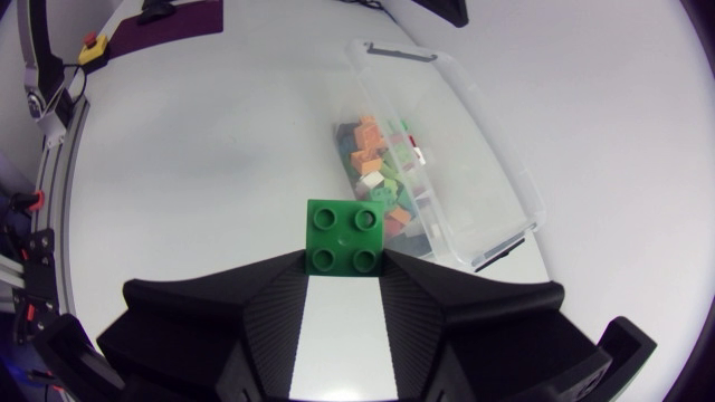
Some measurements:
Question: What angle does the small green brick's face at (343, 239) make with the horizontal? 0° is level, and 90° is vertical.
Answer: 27°

